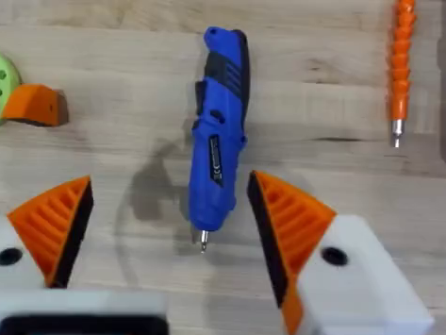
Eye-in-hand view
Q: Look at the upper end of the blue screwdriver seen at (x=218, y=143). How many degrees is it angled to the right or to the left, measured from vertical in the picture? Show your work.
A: Ends: upper (x=232, y=28); lower (x=205, y=251)
Result: To the right by 7 degrees.
